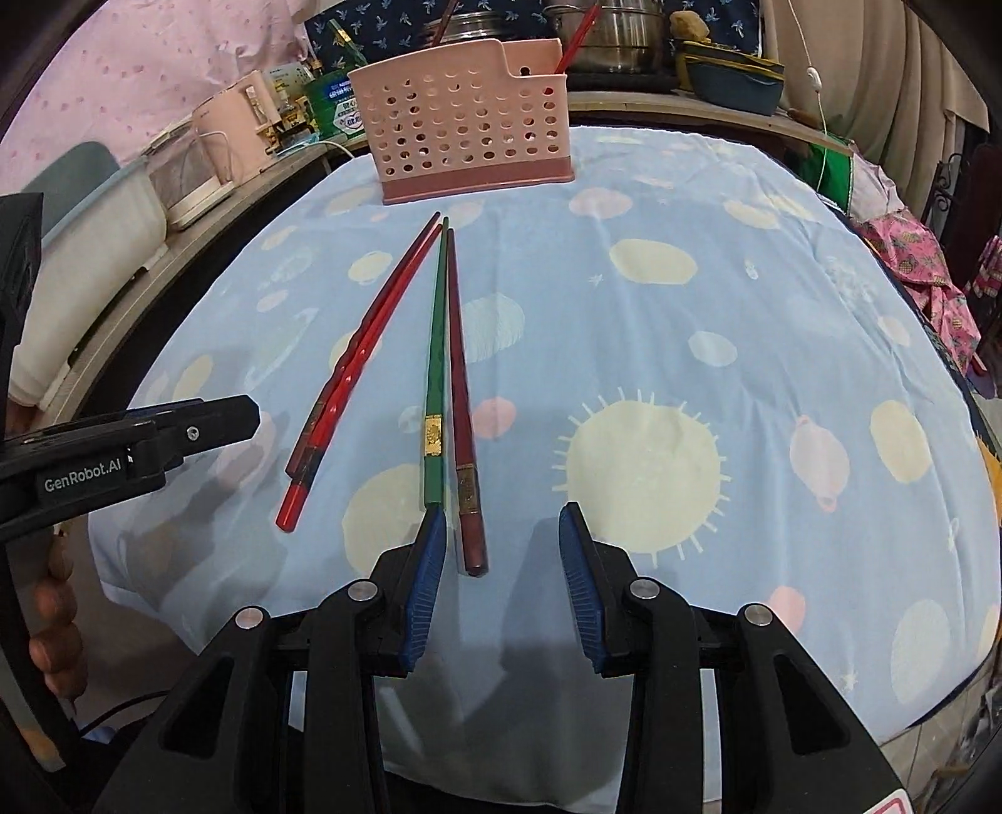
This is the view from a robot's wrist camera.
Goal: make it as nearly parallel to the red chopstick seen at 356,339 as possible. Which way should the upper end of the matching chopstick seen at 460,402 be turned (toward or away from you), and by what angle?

Turn it 6° toward me.

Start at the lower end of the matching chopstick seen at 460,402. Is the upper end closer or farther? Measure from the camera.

Farther.

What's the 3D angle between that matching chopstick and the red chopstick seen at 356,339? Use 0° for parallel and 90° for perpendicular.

18°.

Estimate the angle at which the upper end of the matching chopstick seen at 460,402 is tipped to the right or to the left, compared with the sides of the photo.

4° to the left.

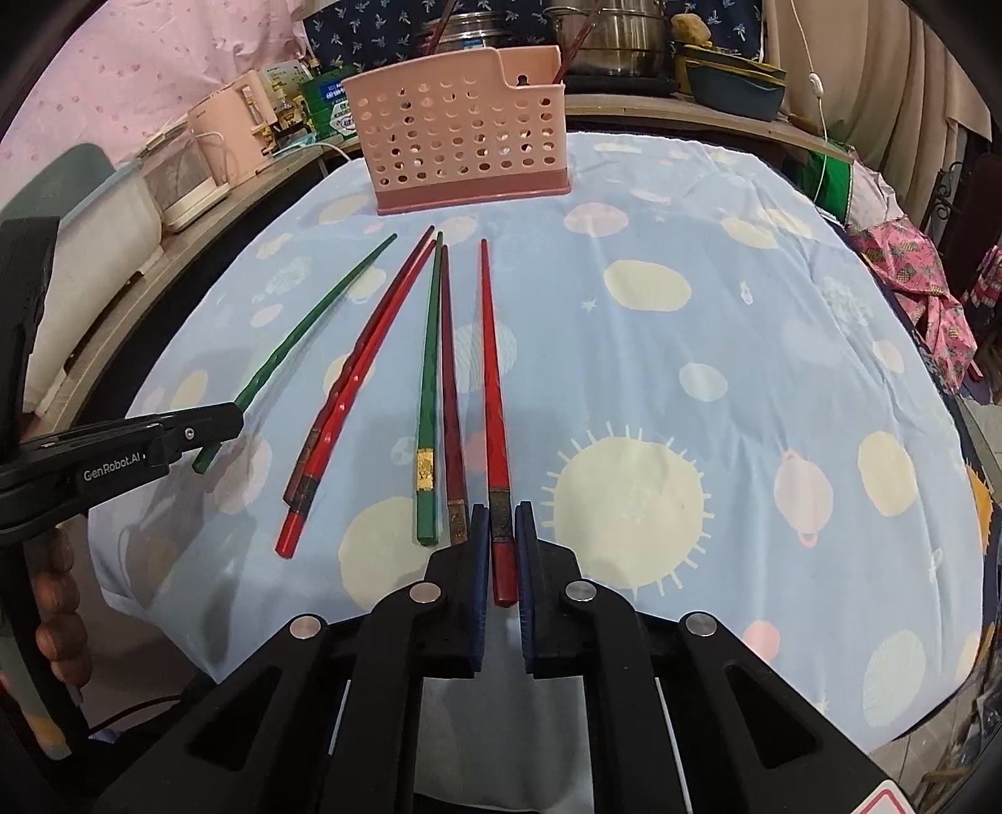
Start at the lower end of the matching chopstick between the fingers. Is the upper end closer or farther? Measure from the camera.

Farther.

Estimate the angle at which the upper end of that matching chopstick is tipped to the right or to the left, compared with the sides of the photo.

4° to the left.

